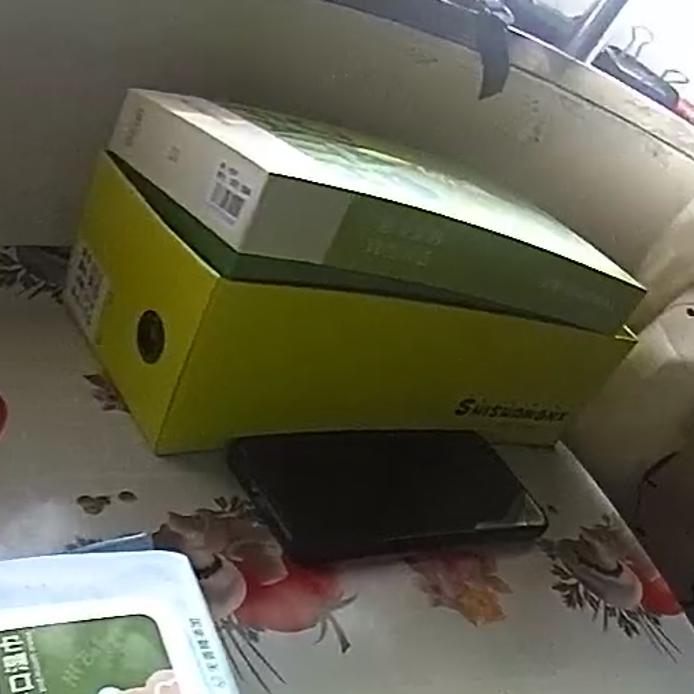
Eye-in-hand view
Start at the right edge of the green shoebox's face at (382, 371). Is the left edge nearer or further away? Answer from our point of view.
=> Nearer.
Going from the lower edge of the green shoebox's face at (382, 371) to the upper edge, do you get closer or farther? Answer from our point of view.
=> Closer.
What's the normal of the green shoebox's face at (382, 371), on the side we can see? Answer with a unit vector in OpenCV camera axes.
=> (0.46, 0.61, -0.64)
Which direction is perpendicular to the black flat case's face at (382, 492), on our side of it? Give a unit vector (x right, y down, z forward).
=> (0.39, -0.79, -0.48)
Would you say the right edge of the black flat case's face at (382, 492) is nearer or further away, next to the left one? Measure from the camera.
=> Further away.
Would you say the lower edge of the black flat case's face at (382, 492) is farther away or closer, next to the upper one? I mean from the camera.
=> Closer.
